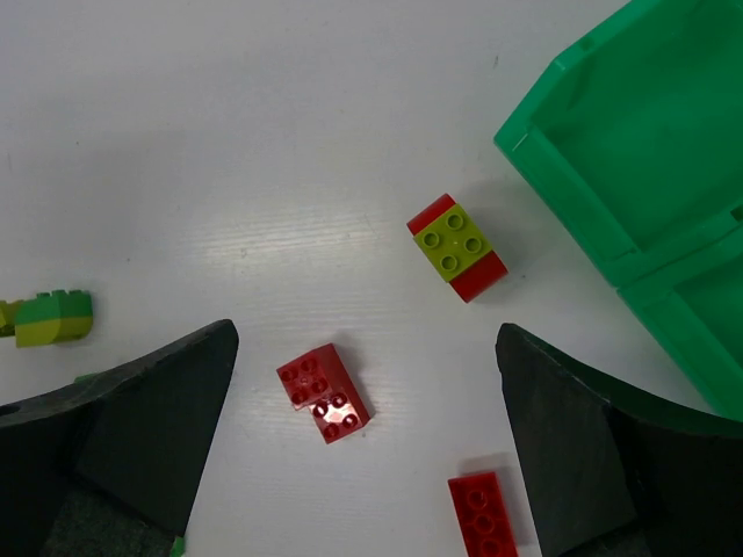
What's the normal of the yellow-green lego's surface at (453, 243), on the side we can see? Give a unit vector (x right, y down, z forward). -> x=-0.22, y=-0.03, z=-0.97
